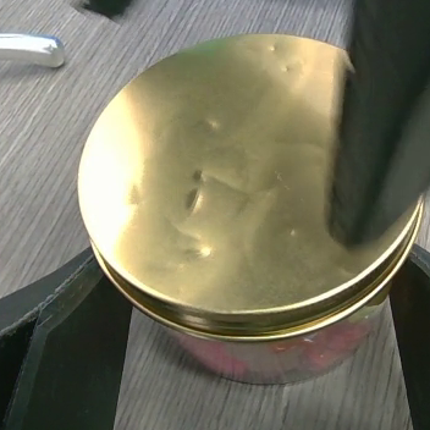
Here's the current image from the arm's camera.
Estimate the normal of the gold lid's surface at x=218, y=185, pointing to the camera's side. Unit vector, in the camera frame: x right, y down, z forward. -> [-0.17, -0.49, -0.86]
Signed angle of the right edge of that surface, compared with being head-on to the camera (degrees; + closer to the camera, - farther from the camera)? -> 11
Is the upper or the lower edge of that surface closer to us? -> Lower
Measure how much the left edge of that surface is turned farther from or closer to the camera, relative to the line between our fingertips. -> Farther by 4 deg
